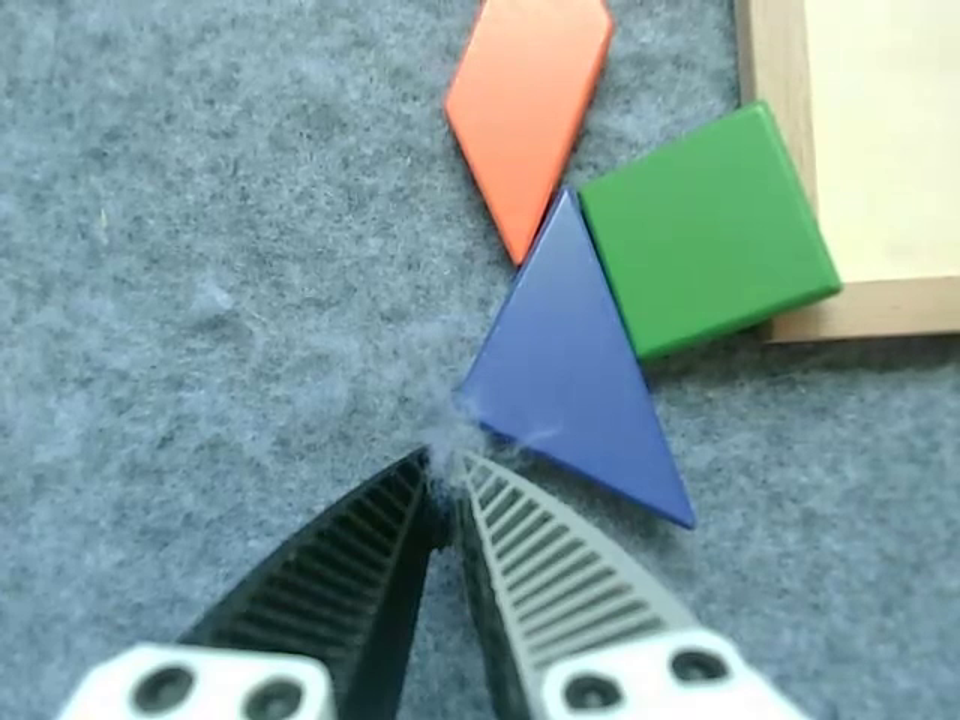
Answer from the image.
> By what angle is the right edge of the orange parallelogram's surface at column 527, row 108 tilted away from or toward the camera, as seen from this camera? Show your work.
Normal (right, down, forward): [-0.11, -0.05, -0.99]
Result: Toward by 3 degrees.
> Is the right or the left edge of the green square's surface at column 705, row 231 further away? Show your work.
Normal (right, down, forward): [-0.45, -0.03, -0.89]
Result: Left.
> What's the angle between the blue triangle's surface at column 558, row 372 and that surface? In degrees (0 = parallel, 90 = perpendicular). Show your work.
Normal (right, down, forward): [-0.02, -0.10, -0.99]
Other normal: [-0.45, -0.03, -0.89]
Result: 26 degrees.
